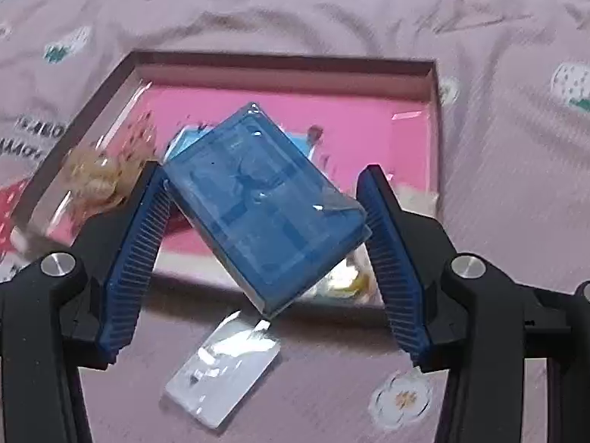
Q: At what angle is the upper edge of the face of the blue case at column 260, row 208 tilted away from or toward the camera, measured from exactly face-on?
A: 17 deg away from the camera
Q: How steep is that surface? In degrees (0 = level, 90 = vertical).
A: 18 deg
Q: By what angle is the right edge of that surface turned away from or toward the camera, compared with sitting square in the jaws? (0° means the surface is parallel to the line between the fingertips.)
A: 6 deg toward the camera
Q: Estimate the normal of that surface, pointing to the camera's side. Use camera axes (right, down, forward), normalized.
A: (-0.04, -0.27, -0.96)
